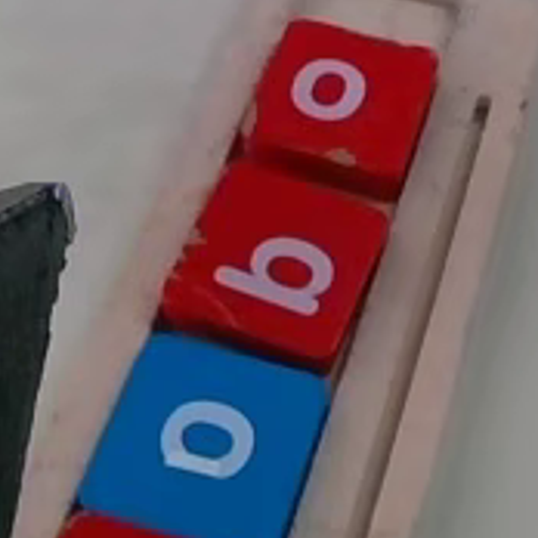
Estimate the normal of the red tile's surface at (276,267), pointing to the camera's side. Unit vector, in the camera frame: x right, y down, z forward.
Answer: [0.01, -0.51, -0.86]
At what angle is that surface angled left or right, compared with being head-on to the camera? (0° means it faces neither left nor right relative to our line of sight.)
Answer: Right by 1°
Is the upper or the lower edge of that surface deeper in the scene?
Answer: Upper
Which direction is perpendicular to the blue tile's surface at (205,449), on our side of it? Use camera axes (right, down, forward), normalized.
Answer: [-0.02, -0.54, -0.84]
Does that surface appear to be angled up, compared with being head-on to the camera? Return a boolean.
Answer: True
